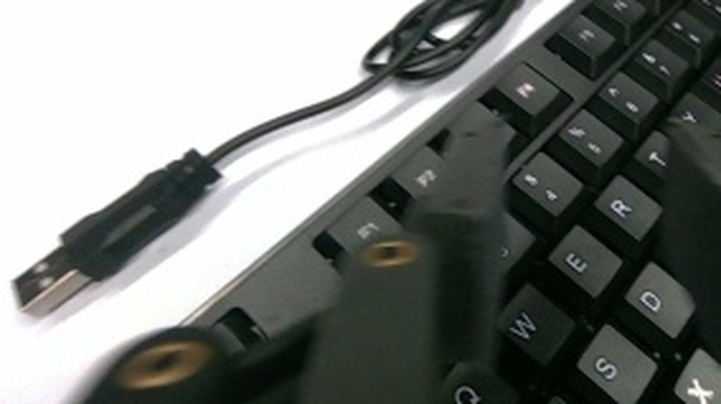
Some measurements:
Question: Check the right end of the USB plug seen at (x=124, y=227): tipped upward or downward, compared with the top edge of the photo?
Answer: upward

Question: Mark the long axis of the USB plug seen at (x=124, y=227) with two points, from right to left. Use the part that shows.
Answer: (x=208, y=162) and (x=20, y=308)

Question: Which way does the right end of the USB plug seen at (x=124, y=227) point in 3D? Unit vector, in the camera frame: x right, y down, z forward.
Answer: [0.70, -0.69, 0.16]

